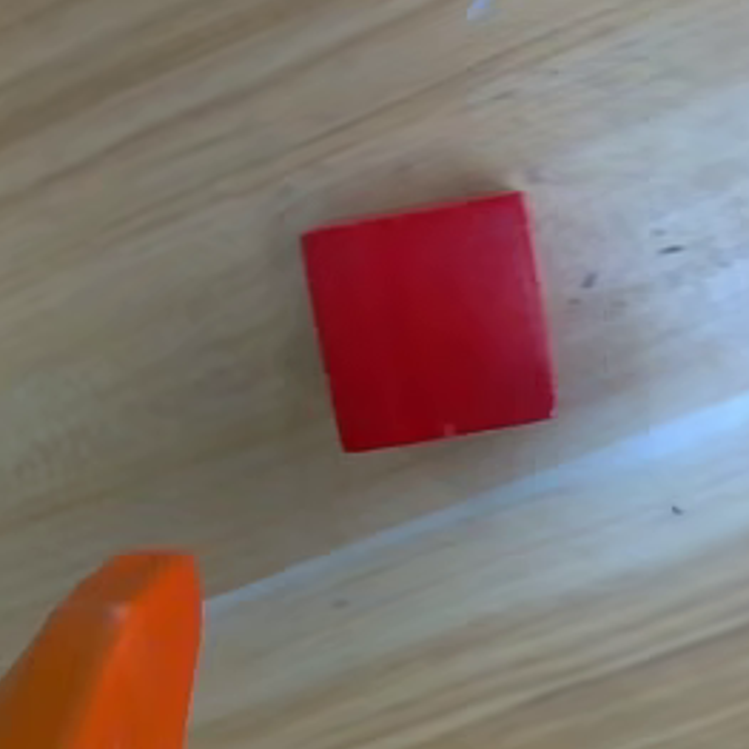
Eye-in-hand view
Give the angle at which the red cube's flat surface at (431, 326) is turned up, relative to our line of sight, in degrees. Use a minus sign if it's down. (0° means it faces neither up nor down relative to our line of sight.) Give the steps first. Normal (right, down, forward): x=-0.10, y=0.17, z=-0.98
Result: -8
